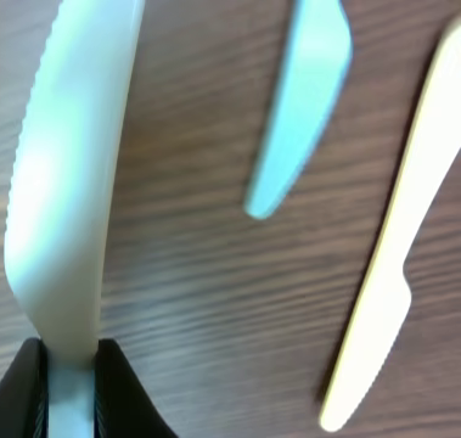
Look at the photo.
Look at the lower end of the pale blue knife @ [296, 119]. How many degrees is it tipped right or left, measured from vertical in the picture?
Left by 19°.
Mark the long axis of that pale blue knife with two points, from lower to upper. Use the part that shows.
[261, 219] and [337, 0]
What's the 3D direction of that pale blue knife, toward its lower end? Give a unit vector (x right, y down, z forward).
(-0.28, 0.92, 0.27)
